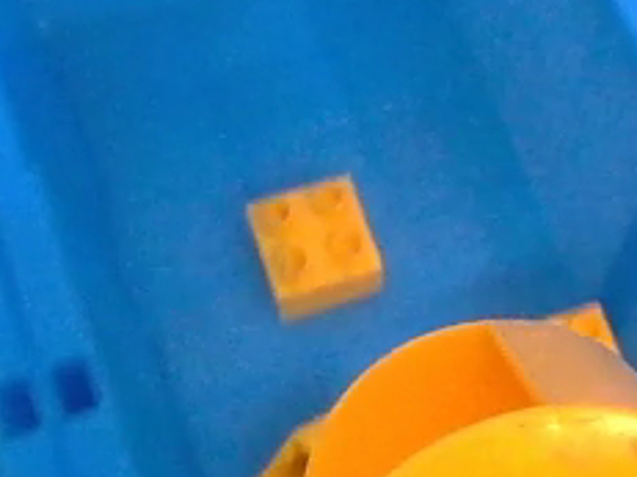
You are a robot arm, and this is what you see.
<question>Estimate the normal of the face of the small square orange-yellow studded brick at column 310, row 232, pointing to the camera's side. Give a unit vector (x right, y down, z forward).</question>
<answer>[-0.04, -0.40, -0.92]</answer>
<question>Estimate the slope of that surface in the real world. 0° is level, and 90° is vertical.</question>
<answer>1 degree</answer>
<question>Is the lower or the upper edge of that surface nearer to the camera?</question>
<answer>lower</answer>
